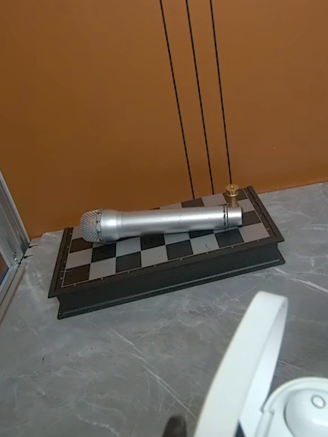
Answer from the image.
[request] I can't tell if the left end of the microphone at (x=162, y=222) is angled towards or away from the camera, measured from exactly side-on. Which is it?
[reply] away
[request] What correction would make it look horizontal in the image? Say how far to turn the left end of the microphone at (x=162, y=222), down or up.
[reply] turn it 4° up
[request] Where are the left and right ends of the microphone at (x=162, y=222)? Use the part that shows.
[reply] (x=79, y=227) and (x=242, y=216)
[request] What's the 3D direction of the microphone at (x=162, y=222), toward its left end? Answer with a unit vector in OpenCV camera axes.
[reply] x=-0.99, y=0.06, z=0.14
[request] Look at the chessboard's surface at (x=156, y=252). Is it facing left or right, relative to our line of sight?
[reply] left
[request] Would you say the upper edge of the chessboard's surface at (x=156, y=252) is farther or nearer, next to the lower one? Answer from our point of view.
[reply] farther
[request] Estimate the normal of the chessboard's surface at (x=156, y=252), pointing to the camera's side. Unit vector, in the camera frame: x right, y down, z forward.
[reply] x=-0.20, y=-0.83, z=-0.52
